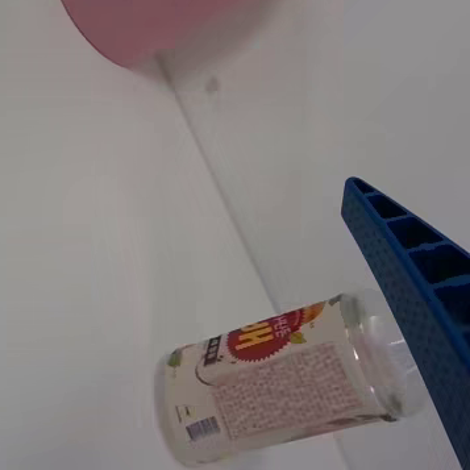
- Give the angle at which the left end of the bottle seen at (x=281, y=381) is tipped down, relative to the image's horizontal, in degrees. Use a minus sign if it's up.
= 16
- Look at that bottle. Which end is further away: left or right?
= Left
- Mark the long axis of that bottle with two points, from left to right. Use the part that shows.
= (x=158, y=415) and (x=407, y=346)
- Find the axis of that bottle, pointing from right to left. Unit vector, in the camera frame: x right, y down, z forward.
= [-0.86, 0.36, 0.37]
